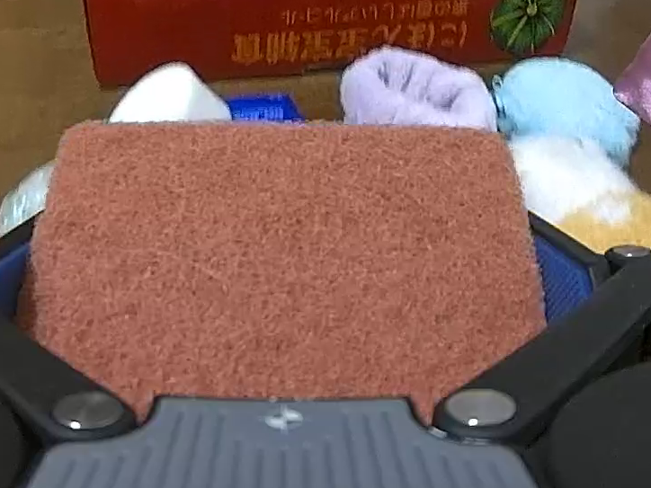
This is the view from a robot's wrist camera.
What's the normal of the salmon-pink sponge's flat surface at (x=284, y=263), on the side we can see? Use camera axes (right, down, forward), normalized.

x=0.08, y=-0.49, z=-0.87

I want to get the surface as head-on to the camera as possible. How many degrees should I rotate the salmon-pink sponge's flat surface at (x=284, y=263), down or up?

turn it 28° down

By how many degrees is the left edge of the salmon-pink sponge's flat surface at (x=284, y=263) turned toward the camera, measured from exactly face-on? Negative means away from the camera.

2

